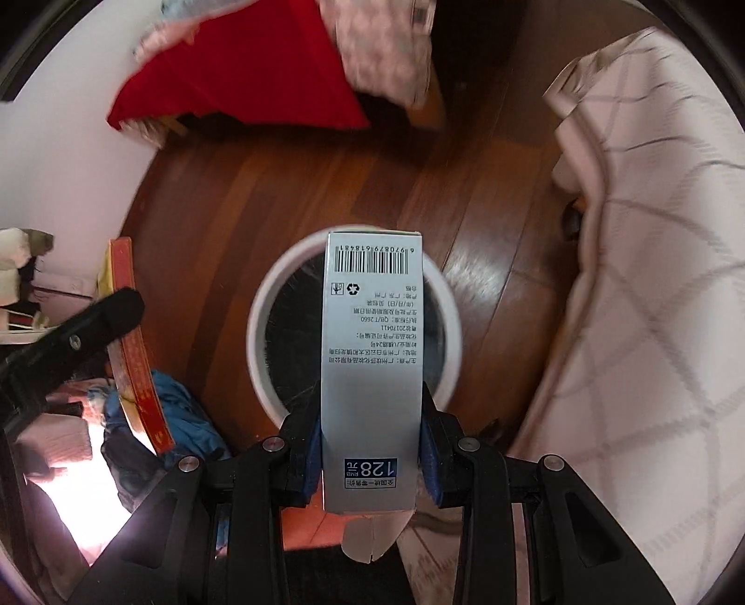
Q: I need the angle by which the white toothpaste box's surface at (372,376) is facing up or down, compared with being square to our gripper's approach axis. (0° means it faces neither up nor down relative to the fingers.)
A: up by 20°
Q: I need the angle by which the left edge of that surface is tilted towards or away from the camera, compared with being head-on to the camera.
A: towards the camera by 2°
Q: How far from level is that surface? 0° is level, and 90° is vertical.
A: 22°
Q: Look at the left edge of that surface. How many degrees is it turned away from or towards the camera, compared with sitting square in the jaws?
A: towards the camera by 1°
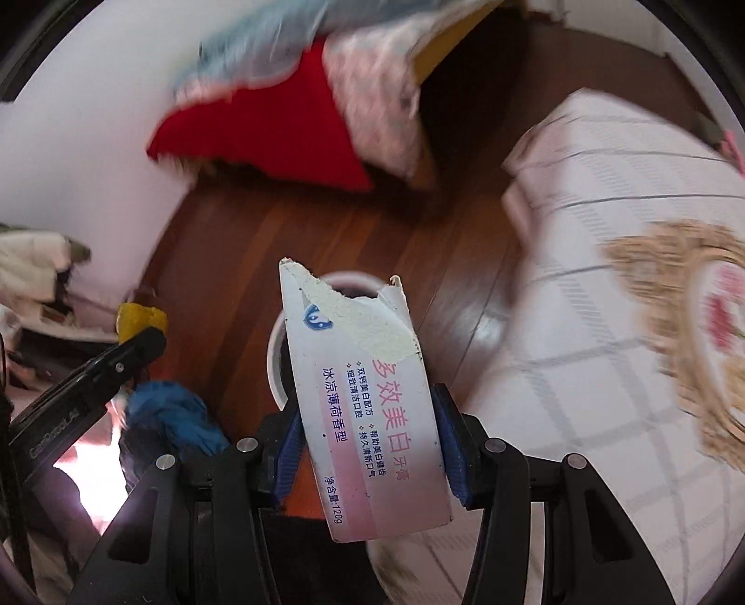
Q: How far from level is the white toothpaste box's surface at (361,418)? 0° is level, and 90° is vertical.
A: 20°
